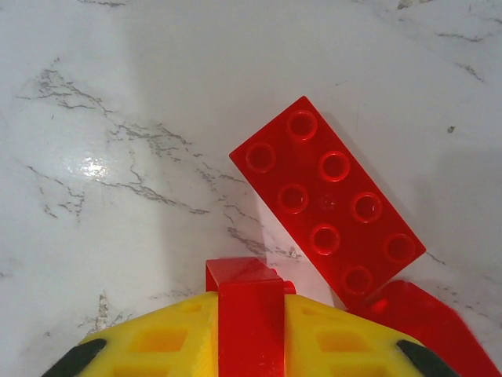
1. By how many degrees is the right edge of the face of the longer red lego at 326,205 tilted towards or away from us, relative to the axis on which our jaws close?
towards by 3°
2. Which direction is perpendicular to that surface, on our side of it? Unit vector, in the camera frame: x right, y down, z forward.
(-0.07, 0.00, -1.00)
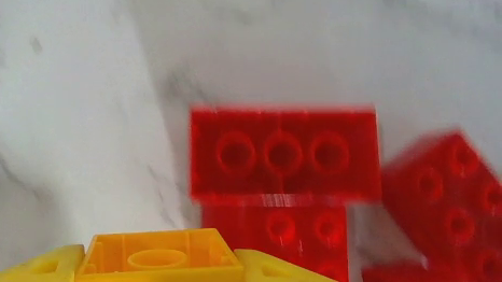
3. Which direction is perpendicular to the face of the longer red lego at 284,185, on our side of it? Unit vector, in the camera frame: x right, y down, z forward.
(0.19, -0.07, -0.98)
